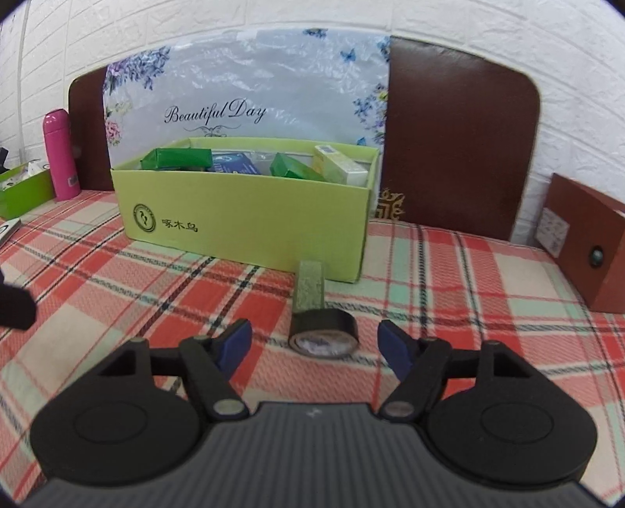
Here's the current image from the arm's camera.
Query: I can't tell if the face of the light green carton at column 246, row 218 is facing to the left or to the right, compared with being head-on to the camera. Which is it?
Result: left
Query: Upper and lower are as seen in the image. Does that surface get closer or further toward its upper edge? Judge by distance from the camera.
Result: closer
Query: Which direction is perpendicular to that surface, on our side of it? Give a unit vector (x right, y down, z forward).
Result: x=-0.25, y=0.54, z=-0.80
